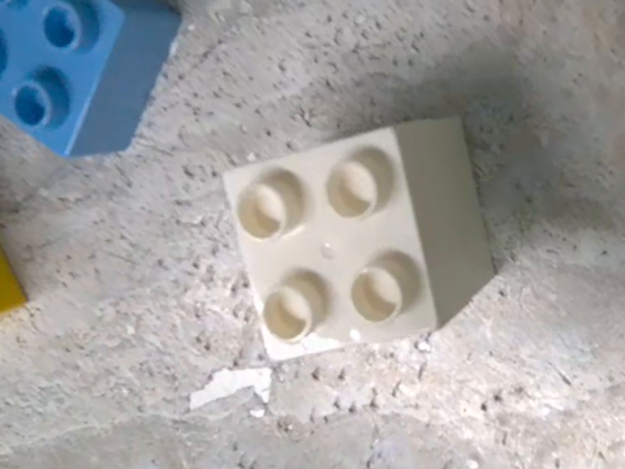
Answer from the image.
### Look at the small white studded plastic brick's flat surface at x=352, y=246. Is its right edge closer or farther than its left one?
closer

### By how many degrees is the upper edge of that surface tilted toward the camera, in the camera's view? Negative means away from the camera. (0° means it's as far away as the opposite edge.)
6

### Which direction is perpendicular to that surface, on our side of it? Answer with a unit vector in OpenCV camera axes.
[-0.31, 0.08, -0.95]

